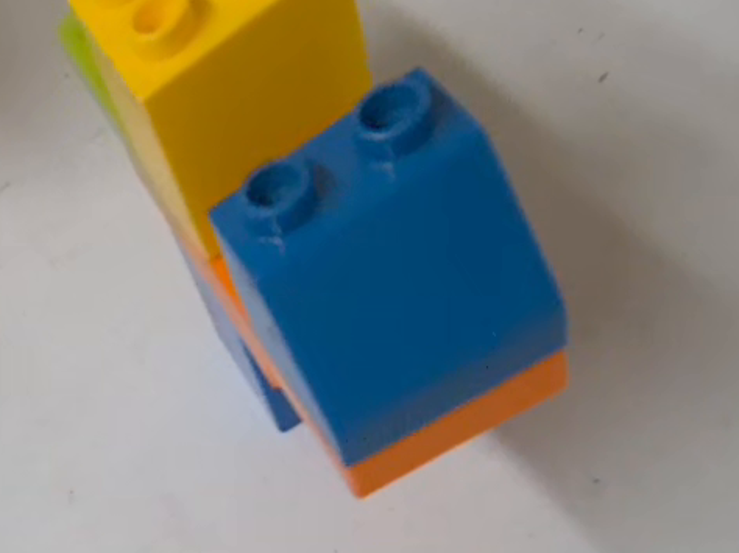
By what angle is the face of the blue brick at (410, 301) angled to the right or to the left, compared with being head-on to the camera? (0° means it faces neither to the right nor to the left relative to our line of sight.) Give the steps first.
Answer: Normal (right, down, forward): [0.33, 0.03, -0.94]
Result: Right by 21°.
